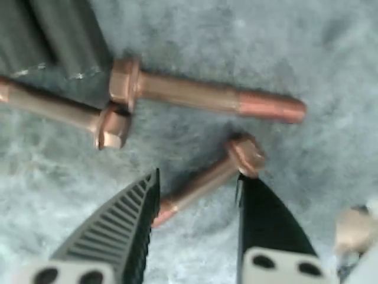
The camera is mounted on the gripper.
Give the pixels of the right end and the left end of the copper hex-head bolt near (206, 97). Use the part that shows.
(305, 113) and (110, 80)
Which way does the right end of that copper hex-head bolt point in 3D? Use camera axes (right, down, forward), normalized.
(0.98, 0.14, 0.13)
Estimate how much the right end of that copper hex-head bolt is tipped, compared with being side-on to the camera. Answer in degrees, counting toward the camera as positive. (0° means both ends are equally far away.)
-11
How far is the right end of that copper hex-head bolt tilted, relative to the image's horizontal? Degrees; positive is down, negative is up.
9
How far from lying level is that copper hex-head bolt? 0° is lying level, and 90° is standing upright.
5°
